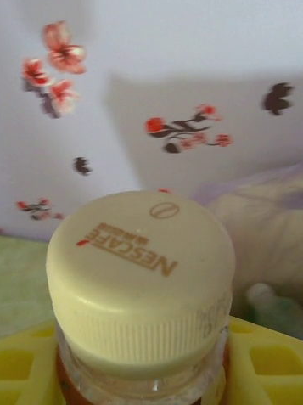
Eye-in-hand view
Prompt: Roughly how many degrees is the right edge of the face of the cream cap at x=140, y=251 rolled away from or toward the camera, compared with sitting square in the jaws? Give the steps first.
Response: Normal (right, down, forward): (0.01, -0.83, -0.56)
Line between the fingertips: (1.00, -0.03, 0.04)
Result: 0°

